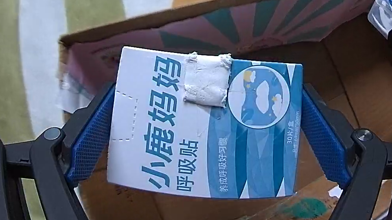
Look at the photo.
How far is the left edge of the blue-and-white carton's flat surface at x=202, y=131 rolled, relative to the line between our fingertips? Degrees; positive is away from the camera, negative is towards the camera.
-3
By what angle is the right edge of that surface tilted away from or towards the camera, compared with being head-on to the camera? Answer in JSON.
{"direction": "away", "degrees": 2}
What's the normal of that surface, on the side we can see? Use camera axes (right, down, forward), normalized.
(0.02, 0.00, -1.00)
